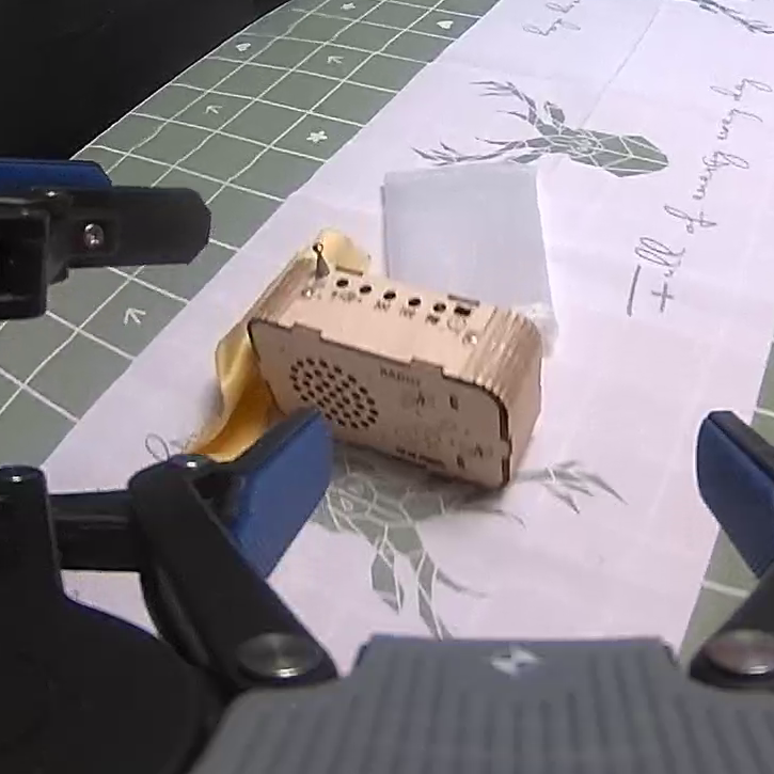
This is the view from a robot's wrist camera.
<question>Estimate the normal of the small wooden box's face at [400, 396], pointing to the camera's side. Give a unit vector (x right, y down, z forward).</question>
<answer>x=-0.44, y=0.72, z=-0.53</answer>
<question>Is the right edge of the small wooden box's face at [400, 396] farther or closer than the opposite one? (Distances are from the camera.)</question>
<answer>closer</answer>
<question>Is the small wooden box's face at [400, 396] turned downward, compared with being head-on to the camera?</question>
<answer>yes</answer>
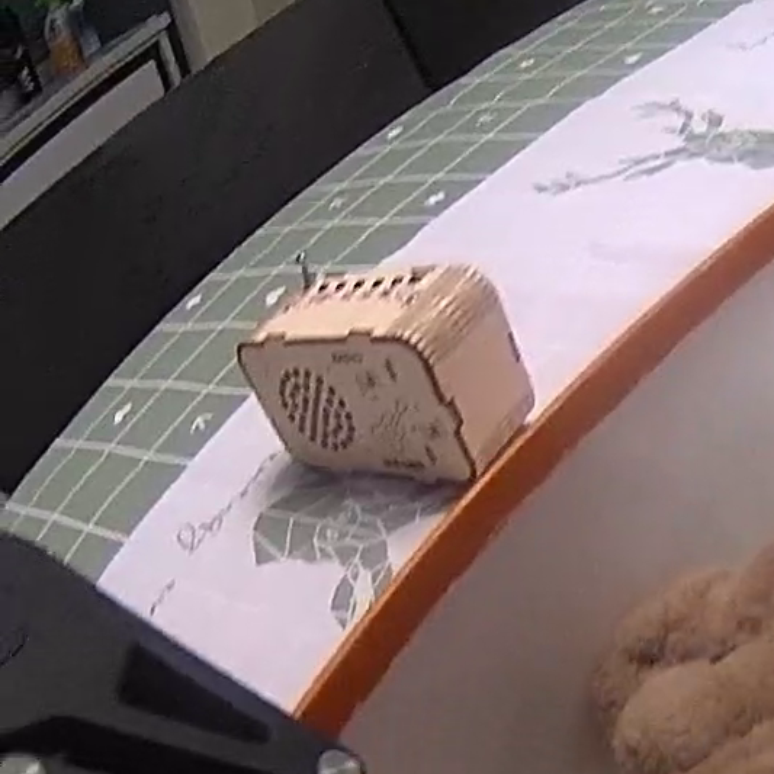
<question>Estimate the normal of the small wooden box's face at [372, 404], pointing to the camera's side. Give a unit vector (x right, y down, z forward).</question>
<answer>x=-0.60, y=0.62, z=-0.51</answer>
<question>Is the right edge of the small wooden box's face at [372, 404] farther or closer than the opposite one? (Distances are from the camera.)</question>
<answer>closer</answer>
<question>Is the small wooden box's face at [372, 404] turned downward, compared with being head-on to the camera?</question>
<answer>yes</answer>
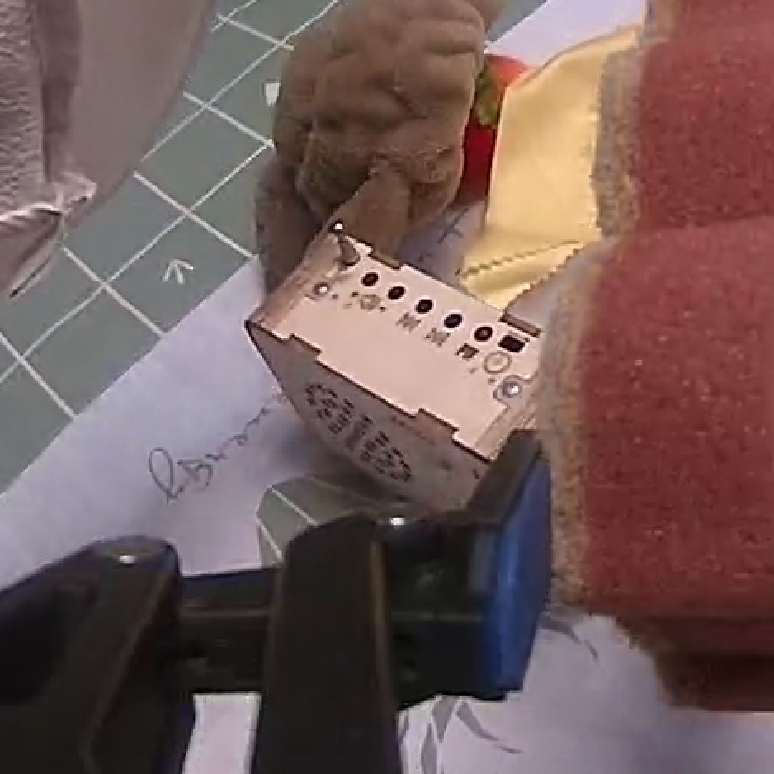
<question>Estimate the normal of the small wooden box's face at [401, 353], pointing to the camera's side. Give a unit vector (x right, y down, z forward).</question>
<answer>x=-0.34, y=-0.58, z=-0.74</answer>
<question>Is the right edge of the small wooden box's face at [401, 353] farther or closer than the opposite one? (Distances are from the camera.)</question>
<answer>closer</answer>
